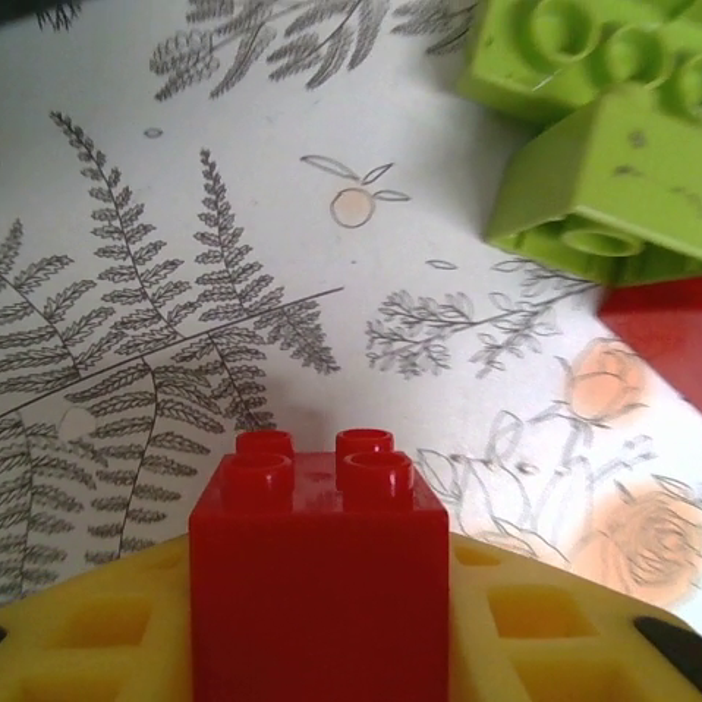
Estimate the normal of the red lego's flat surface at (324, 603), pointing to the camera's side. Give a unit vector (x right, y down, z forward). [0.09, 0.06, -0.99]
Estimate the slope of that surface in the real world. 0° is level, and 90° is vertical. 7°
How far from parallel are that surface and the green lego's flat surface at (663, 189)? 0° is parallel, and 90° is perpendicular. 7°
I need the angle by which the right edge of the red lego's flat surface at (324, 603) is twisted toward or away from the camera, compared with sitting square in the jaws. 1° away
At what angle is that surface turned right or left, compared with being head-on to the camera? 2° right
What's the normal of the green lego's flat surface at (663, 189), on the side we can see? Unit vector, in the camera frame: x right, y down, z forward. [0.20, 0.01, -0.98]
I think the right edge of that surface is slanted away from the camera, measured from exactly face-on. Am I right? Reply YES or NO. YES
